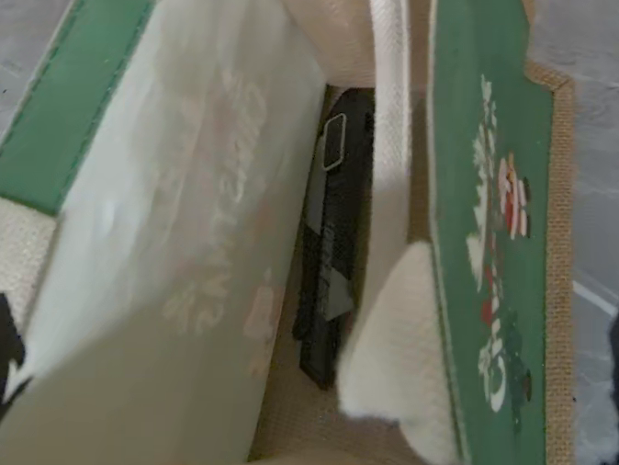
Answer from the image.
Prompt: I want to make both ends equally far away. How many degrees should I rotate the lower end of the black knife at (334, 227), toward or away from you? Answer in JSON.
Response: {"turn": "away", "degrees": 7}

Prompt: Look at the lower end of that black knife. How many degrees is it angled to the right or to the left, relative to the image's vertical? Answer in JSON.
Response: {"direction": "left", "degrees": 6}

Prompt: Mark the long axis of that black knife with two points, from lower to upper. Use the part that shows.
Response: (316, 387) and (349, 87)

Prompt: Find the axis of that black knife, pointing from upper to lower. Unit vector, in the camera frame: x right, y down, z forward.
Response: [-0.14, 0.98, -0.11]

